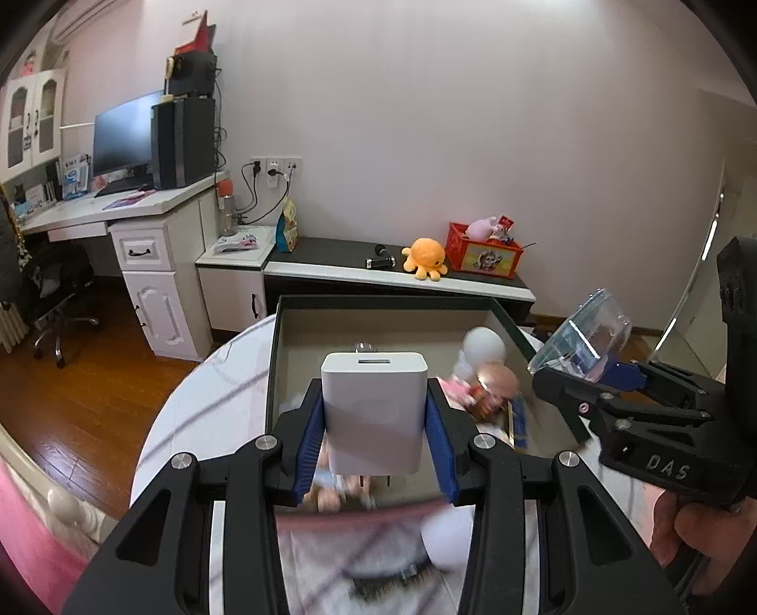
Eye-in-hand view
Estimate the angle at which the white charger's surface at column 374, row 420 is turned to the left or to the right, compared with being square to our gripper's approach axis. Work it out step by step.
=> Normal (right, down, forward): [-0.02, 0.03, -1.00]
Fingers: [-0.03, -0.25, 0.97]
Result: left by 3 degrees
